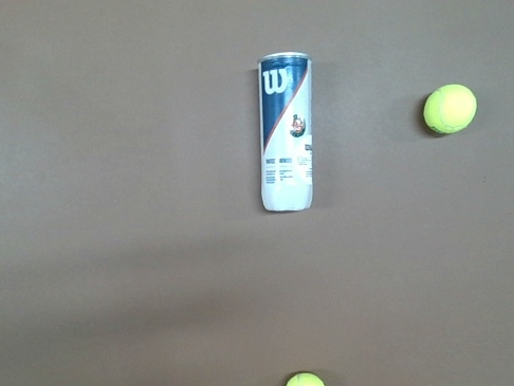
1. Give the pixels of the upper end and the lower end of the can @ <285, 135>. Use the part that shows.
<285, 52> and <286, 210>
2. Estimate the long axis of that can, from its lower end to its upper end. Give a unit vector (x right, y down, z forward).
x=-0.02, y=-1.00, z=-0.05
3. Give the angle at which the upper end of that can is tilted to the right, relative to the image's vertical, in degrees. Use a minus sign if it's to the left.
0
